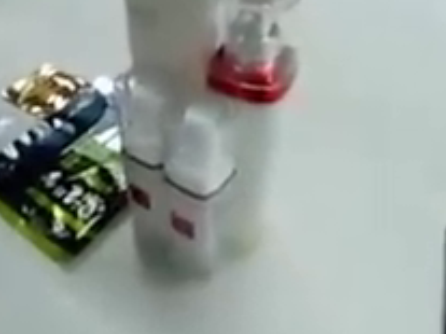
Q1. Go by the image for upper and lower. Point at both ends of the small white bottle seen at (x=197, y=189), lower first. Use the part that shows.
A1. (x=192, y=274) and (x=202, y=104)

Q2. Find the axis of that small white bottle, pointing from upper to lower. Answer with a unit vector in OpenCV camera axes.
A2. [-0.07, 0.77, 0.64]

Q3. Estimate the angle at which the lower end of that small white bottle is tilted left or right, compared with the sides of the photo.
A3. 4 deg left

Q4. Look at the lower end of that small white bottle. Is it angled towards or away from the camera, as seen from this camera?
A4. Away from the camera

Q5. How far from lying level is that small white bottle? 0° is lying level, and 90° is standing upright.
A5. 83 deg

